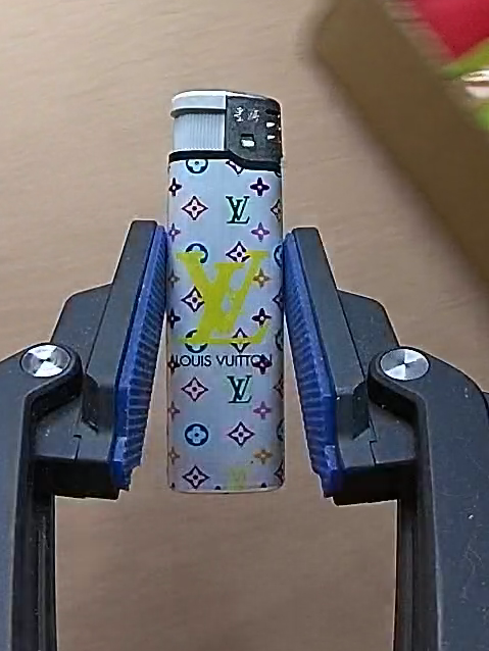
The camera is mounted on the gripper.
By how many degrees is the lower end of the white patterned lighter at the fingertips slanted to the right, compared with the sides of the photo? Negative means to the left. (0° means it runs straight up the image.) 0
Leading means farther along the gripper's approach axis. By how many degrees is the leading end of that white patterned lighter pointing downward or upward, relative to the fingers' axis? 51° upward.
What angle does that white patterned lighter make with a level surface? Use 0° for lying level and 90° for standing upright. 9°.
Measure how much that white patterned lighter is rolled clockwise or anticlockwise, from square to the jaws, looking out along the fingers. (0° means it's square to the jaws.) 1° anticlockwise.
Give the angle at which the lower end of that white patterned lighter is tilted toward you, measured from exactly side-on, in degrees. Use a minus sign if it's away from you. 4
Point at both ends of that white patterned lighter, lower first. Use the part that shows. (227, 493) and (223, 91)
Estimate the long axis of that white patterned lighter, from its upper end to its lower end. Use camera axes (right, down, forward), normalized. x=0.01, y=1.00, z=-0.01
